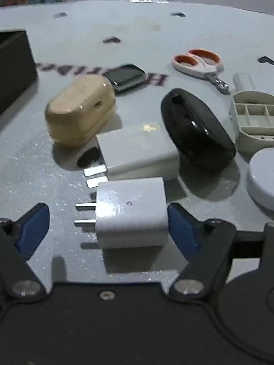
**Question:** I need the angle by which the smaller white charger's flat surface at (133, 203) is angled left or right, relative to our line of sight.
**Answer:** Left by 2 degrees.

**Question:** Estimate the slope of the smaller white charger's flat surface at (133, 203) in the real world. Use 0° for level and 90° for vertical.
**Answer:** 2 degrees.

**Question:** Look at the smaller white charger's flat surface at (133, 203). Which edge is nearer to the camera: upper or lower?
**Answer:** Lower.

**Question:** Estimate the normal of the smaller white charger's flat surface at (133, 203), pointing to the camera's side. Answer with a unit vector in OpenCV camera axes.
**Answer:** x=-0.03, y=-0.64, z=-0.77

